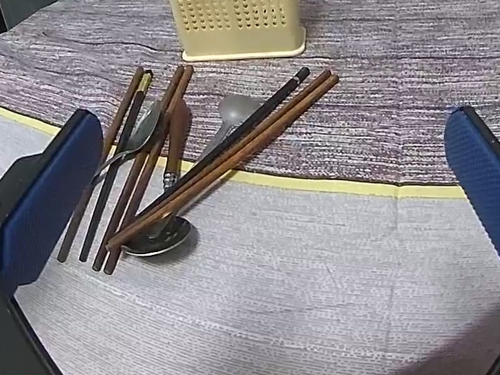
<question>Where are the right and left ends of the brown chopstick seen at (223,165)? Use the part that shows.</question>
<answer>(336,75) and (107,248)</answer>
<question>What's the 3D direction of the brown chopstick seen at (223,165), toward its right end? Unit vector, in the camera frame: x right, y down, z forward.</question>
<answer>x=0.69, y=-0.60, z=0.42</answer>
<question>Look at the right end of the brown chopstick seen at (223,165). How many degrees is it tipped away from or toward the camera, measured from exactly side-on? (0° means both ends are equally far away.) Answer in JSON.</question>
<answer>{"direction": "away", "degrees": 27}</answer>
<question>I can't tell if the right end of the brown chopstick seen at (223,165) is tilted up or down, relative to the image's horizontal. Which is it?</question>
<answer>up</answer>
